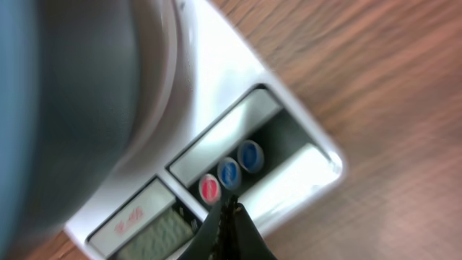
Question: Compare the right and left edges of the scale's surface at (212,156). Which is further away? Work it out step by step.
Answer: Normal (right, down, forward): (-0.13, 0.19, -0.97)
Result: Left

